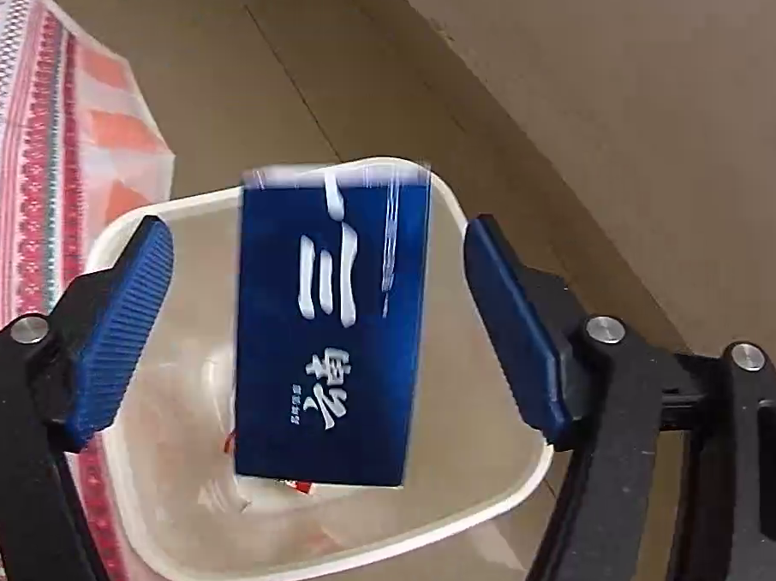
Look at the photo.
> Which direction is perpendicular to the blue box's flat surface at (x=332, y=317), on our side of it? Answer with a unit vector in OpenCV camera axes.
(0.04, 0.04, -1.00)
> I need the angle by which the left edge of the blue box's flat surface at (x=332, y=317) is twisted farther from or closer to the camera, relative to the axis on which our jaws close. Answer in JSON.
{"direction": "farther", "degrees": 5}
